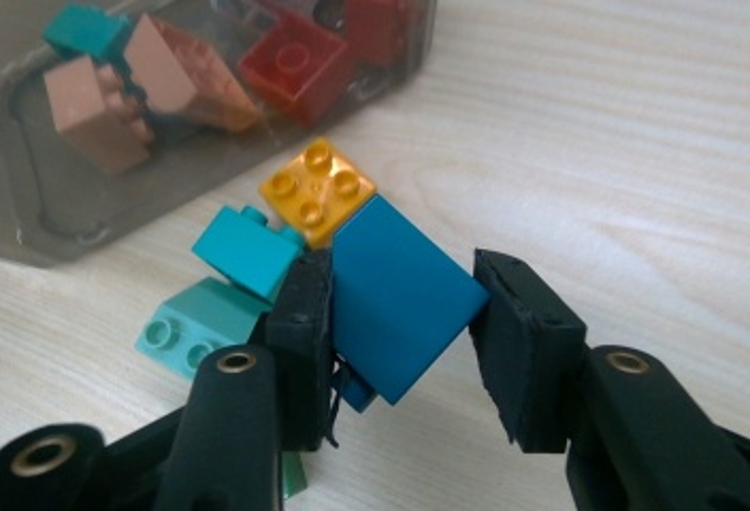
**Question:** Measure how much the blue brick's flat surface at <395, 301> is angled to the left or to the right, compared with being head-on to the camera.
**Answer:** to the left by 2°

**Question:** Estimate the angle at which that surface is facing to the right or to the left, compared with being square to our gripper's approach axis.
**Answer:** to the left by 7°

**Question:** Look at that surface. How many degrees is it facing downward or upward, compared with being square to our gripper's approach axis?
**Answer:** upward by 31°

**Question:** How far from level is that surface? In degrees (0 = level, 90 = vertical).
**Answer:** 7°

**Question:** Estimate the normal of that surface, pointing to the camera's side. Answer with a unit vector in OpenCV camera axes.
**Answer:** x=-0.08, y=-0.23, z=-0.97

